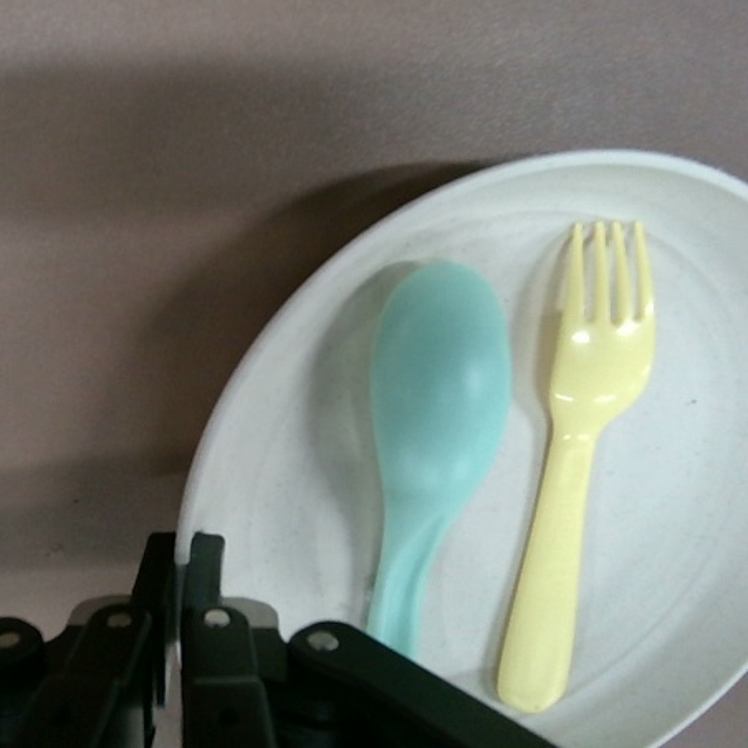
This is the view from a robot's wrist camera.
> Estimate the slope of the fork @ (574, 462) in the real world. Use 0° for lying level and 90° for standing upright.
1°.
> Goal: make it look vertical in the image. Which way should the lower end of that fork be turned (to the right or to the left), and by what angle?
Turn it to the right by 13°.
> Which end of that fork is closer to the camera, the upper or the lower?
The upper end.
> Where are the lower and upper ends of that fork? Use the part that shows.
(517, 708) and (628, 221)
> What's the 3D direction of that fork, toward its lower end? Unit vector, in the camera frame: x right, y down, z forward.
(-0.09, 0.93, 0.35)
